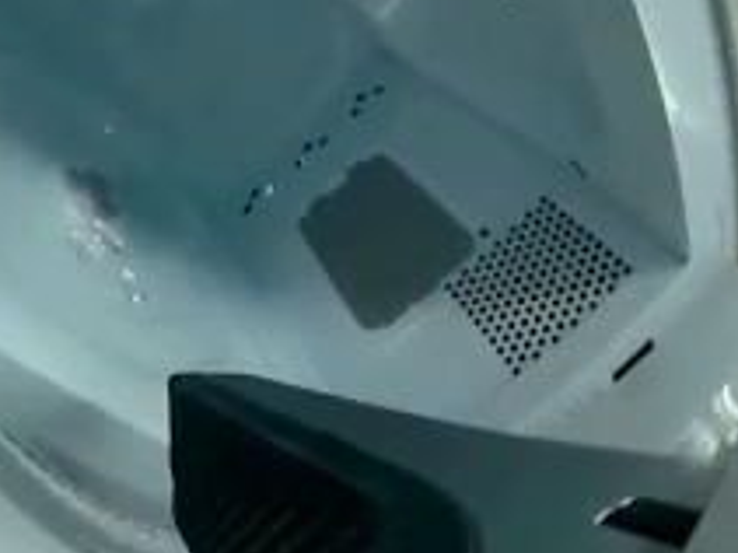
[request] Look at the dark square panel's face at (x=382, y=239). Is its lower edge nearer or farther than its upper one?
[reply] Nearer
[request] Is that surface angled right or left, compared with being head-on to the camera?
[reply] Left
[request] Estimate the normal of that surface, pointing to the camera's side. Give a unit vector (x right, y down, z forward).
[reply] [-0.42, -0.50, -0.75]
